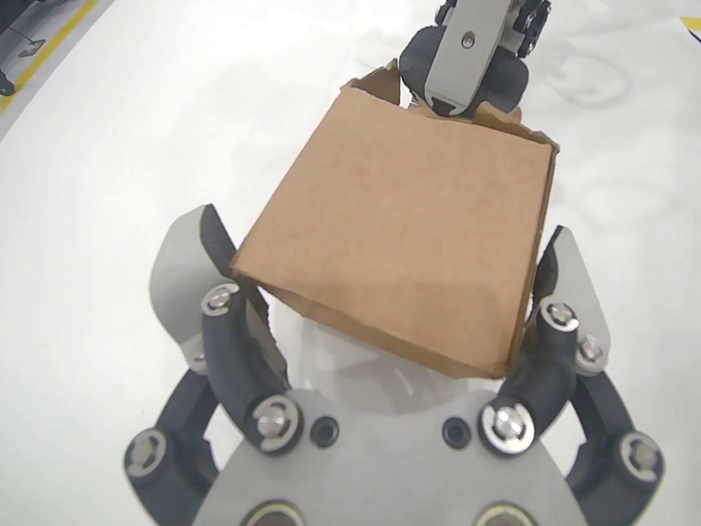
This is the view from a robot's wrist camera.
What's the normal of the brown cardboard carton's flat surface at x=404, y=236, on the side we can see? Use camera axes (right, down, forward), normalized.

x=-0.16, y=-0.34, z=-0.93

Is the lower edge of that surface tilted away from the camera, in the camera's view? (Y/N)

N

